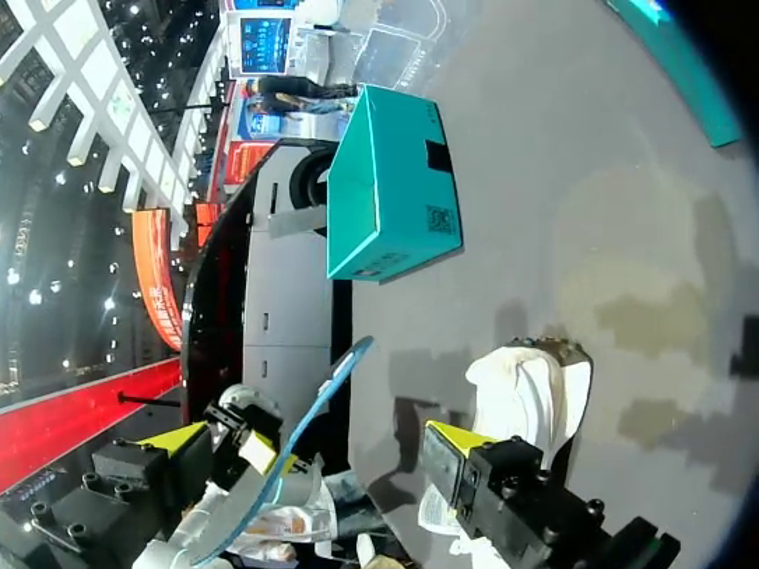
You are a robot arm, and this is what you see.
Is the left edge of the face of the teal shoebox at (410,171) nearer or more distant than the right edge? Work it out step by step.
Normal (right, down, forward): x=0.37, y=-0.15, z=-0.92
Result: Nearer

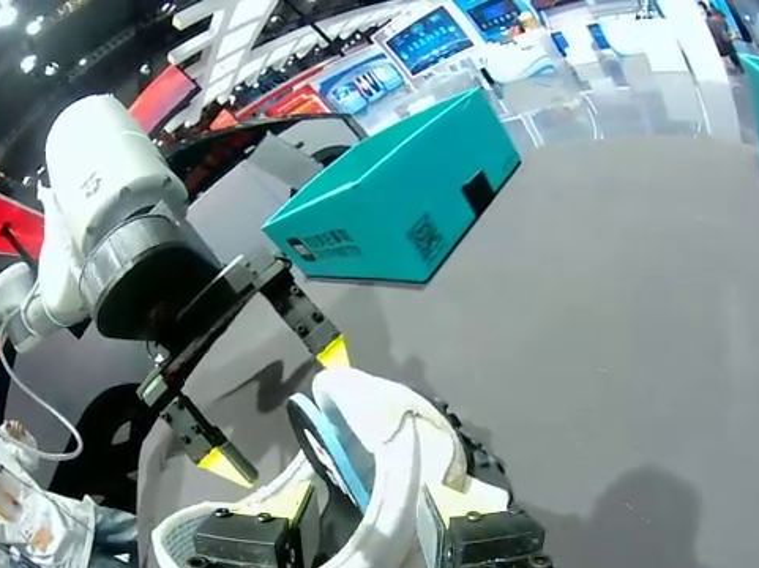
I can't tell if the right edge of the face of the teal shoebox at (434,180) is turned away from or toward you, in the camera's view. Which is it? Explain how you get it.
Normal (right, down, forward): x=0.57, y=0.05, z=-0.82
Result: Away

